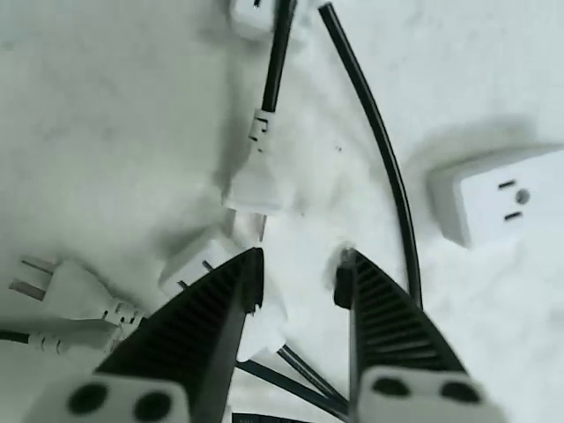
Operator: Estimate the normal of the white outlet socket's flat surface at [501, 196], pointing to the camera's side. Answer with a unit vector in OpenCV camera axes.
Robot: [0.10, 0.17, -0.98]
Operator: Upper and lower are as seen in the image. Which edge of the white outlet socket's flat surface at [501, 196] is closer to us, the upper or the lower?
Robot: upper
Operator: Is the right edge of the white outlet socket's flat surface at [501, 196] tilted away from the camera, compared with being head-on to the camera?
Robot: yes
